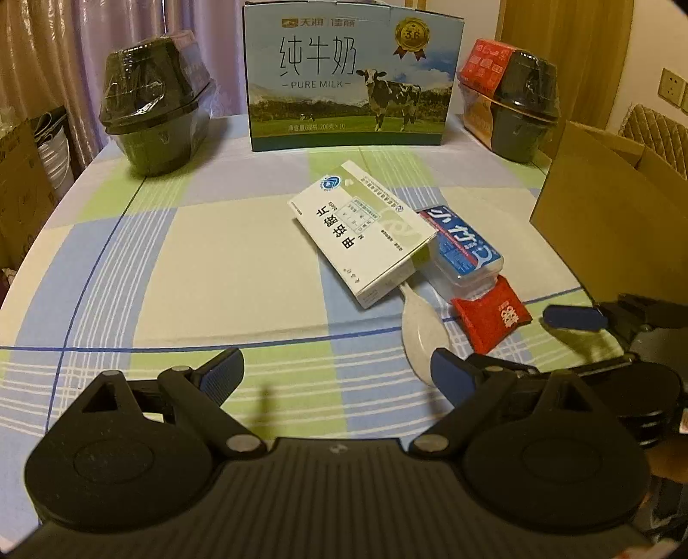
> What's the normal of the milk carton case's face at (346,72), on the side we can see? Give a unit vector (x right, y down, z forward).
x=0.20, y=0.73, z=-0.65
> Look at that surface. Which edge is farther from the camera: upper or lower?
Lower
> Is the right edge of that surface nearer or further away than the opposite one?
Further away
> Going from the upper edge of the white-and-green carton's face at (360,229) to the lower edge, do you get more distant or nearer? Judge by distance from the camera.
Nearer
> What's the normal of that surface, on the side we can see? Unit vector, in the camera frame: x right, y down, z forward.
x=-0.33, y=-0.46, z=-0.83
